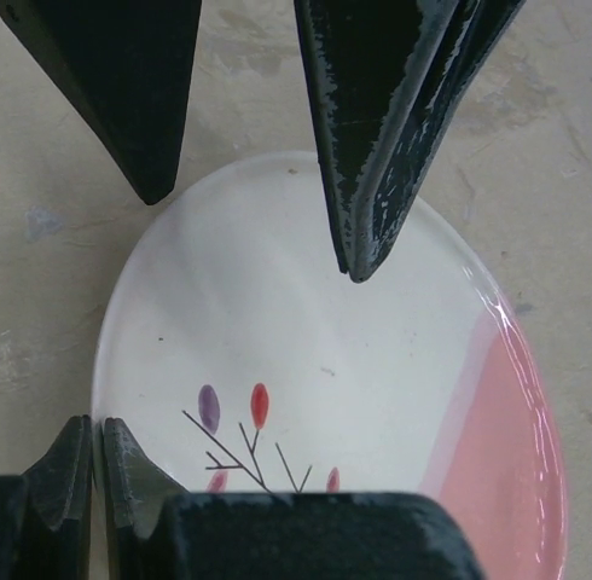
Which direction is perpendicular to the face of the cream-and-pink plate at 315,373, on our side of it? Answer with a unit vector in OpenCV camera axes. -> [0.62, -0.20, -0.76]
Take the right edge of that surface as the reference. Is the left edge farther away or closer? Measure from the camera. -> Closer
